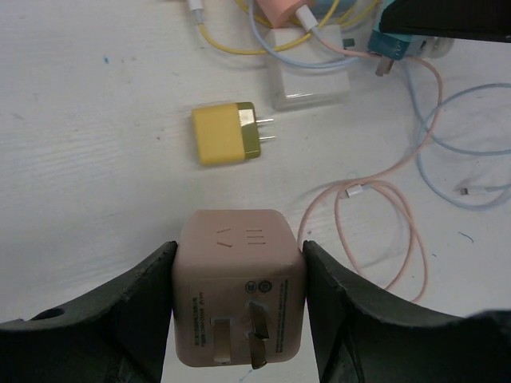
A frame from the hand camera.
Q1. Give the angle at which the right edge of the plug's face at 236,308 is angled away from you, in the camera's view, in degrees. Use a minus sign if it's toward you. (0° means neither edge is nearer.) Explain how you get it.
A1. Normal (right, down, forward): x=0.10, y=0.29, z=-0.95
Result: 3

